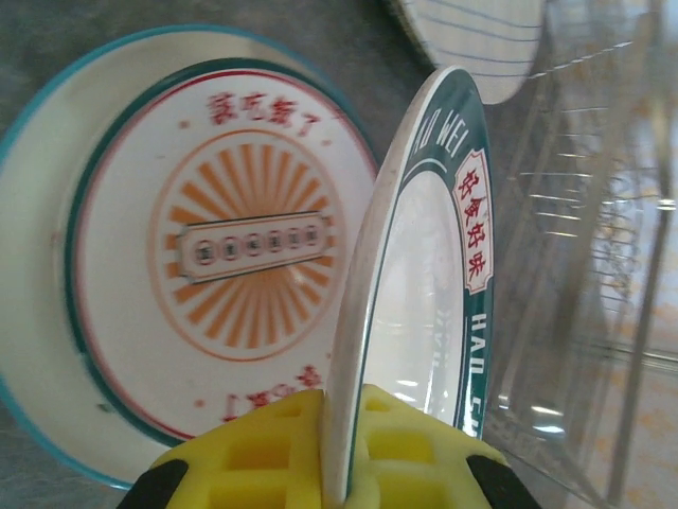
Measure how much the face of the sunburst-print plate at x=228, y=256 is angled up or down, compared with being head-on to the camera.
6° down
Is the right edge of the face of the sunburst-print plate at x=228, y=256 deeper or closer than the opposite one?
Deeper
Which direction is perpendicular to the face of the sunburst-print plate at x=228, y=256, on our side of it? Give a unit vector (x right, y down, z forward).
x=0.70, y=0.09, z=-0.71
